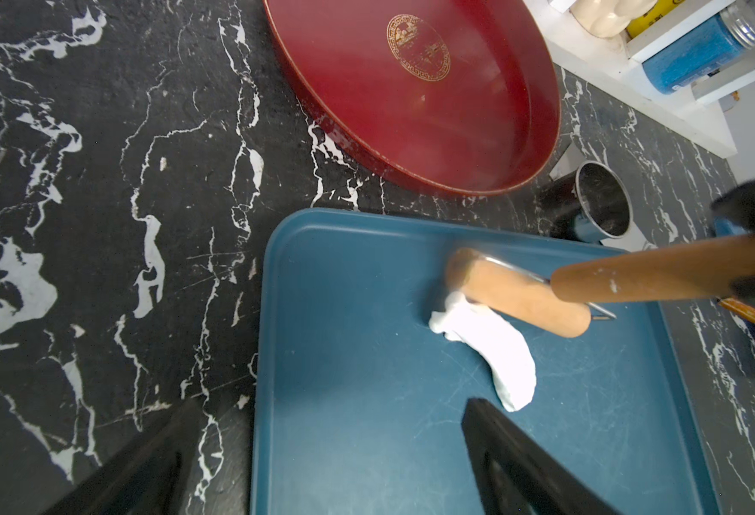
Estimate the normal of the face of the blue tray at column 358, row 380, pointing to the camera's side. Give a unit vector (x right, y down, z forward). [0.46, -0.25, -0.85]
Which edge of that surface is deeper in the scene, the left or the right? right
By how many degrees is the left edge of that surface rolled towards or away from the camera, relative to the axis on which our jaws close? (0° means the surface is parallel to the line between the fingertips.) towards by 19 degrees
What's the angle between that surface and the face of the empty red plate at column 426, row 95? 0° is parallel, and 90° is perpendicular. 1 degree
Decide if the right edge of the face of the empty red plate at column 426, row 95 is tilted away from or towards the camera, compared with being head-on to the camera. away
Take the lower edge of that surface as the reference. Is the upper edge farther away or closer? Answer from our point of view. farther away
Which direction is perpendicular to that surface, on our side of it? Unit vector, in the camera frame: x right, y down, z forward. [0.46, -0.24, -0.85]
